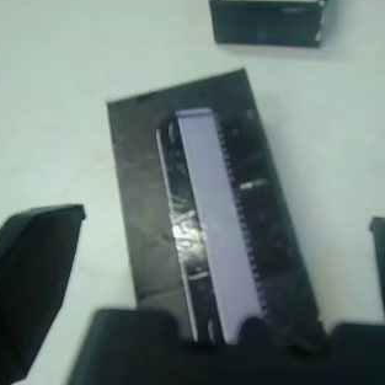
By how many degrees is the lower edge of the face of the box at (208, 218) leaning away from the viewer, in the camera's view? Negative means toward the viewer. -21
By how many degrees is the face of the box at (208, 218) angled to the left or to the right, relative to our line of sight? to the left by 10 degrees
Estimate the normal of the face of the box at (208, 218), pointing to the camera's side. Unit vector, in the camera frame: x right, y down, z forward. [-0.20, -0.42, -0.89]
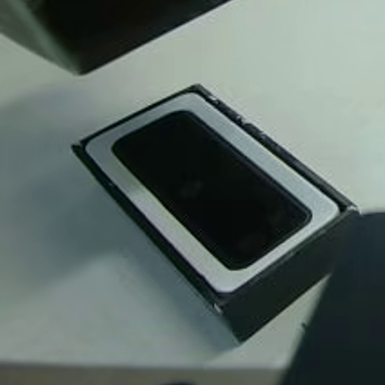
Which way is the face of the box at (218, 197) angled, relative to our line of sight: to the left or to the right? to the left
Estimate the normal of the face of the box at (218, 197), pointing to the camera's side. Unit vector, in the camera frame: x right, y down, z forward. [-0.31, -0.66, -0.68]
